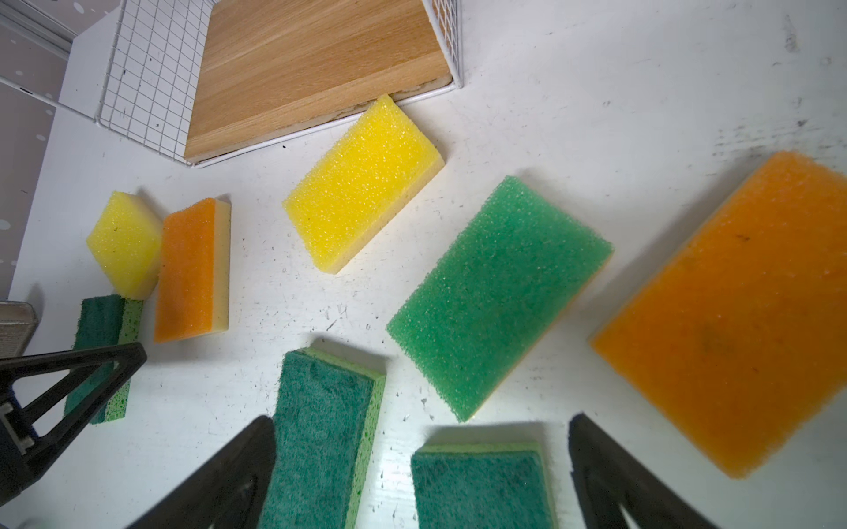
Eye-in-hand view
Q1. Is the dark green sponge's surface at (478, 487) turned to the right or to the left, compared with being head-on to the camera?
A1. Left.

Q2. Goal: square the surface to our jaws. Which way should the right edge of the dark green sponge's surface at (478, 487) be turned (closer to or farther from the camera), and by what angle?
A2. Turn it farther from the camera by 23 degrees.

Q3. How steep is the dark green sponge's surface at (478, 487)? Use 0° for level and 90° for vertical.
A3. 0 degrees.

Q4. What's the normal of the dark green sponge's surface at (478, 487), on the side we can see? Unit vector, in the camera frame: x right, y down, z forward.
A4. x=-0.37, y=-0.17, z=-0.91

